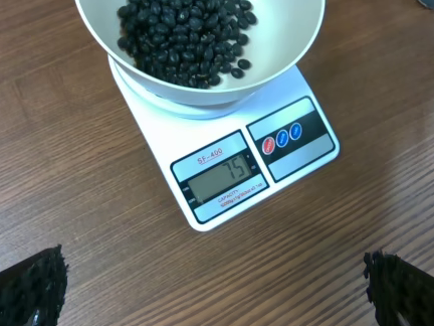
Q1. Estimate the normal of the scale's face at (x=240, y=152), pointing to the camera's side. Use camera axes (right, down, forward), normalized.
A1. x=0.17, y=-0.11, z=-0.98

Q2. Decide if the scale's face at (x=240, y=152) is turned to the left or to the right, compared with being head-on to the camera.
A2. to the right

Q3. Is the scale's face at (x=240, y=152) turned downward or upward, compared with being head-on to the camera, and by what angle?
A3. upward by 8 degrees

